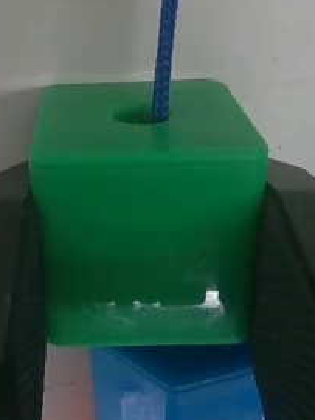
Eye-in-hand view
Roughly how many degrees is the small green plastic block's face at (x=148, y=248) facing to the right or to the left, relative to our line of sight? 5 degrees right.
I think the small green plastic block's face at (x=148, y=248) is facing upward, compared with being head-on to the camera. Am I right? No.
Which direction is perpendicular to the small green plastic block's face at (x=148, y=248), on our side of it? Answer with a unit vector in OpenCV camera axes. [0.09, 0.47, -0.88]
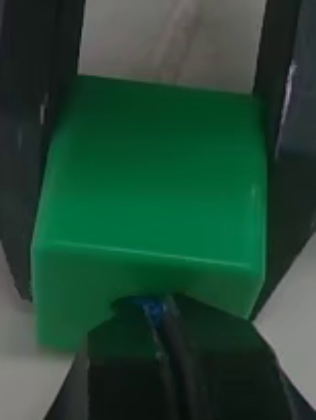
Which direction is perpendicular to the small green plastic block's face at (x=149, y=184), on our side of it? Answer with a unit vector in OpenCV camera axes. [0.08, -0.63, -0.77]
